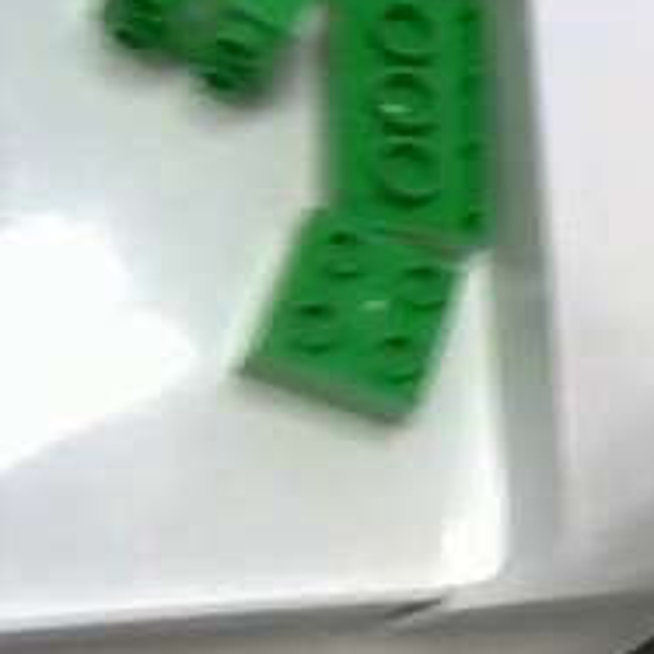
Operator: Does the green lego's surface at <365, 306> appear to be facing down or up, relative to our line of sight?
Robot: up
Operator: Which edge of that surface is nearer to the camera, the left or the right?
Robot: the left edge
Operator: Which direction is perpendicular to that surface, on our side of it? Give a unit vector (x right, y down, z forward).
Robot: [0.23, -0.26, -0.94]
